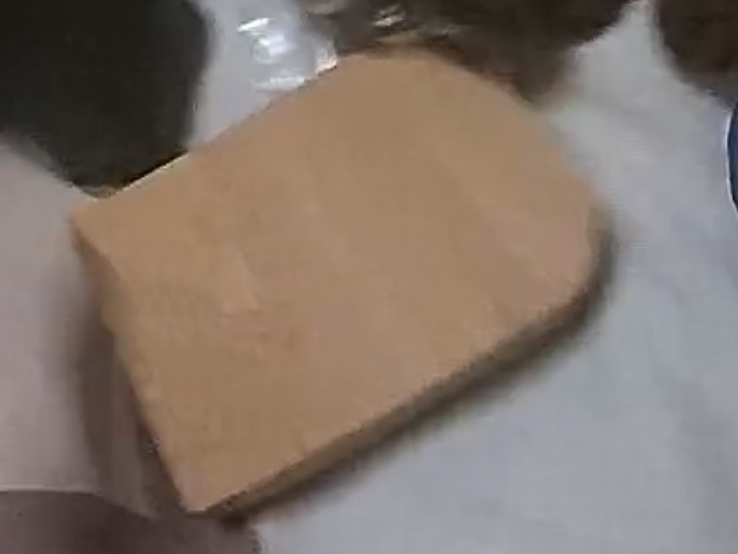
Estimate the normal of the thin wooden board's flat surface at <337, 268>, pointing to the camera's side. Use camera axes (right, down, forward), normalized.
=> [-0.31, -0.27, -0.91]
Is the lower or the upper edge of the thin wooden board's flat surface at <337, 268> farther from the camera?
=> upper
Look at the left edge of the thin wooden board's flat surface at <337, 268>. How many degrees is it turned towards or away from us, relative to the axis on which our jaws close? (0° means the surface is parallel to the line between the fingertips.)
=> away by 20°
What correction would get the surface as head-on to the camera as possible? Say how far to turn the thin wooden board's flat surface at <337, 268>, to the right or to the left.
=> turn it right by 20°
